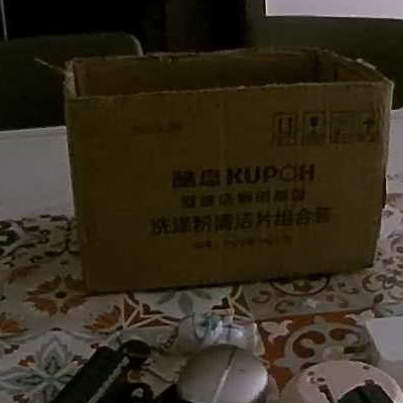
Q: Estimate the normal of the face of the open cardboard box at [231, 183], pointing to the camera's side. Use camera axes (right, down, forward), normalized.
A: x=0.18, y=0.42, z=-0.89
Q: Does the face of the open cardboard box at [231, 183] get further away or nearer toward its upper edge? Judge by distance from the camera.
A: nearer
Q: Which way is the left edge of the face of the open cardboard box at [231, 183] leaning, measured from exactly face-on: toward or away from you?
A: toward
